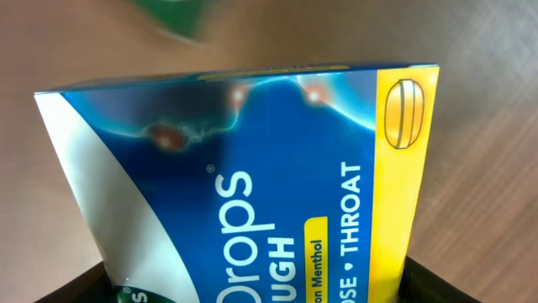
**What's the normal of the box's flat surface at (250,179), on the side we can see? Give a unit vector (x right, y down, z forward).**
(0.03, 0.28, -0.96)

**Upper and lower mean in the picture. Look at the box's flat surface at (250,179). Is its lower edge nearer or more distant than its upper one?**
more distant

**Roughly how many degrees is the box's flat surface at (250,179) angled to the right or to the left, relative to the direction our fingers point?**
right by 1 degree

